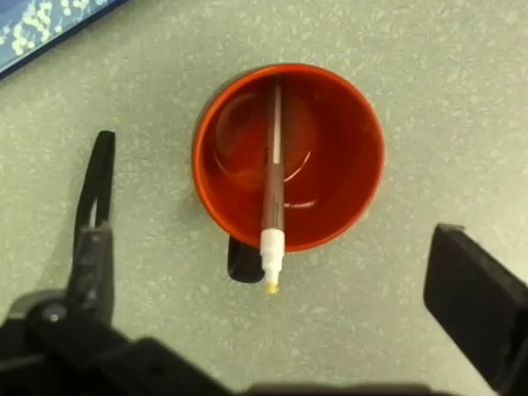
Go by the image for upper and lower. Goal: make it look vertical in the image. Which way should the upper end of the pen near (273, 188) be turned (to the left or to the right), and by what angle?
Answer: turn it 1° to the left
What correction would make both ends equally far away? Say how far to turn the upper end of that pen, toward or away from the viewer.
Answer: turn it 36° toward the viewer
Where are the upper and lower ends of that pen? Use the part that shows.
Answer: (275, 82) and (271, 293)
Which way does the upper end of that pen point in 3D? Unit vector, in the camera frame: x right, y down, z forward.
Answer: x=0.03, y=-0.83, z=0.56
